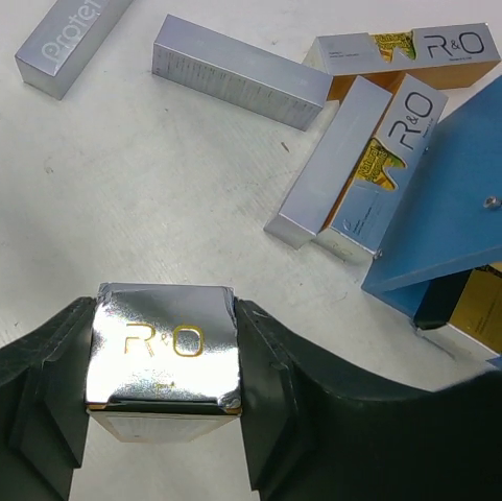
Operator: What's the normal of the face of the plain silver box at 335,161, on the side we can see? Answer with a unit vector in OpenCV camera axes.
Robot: x=0.26, y=-0.25, z=-0.93
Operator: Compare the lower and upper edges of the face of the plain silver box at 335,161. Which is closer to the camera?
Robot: the lower edge
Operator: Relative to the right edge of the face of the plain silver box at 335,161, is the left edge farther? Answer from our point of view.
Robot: no
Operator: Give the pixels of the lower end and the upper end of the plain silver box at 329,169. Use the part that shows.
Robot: 285,242 and 379,85
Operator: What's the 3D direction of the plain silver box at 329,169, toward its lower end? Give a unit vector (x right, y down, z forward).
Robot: x=-0.49, y=0.80, z=-0.35
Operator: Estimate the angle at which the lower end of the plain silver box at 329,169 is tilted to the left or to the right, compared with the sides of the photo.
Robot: to the left by 31°
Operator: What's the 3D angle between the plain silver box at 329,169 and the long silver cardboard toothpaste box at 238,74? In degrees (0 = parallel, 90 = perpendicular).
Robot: 79°
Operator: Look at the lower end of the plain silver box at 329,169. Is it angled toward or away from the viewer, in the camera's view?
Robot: toward the viewer
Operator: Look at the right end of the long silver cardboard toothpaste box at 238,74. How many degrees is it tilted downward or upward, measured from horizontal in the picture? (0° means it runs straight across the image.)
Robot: downward by 22°
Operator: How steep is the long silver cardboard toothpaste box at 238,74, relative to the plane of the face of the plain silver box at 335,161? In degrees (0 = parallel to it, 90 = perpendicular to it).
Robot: 0°
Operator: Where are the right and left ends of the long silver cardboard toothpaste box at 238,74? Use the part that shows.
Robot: 322,108 and 155,41
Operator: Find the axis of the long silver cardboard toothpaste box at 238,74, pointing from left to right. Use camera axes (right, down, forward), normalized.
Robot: x=0.91, y=0.38, z=0.15
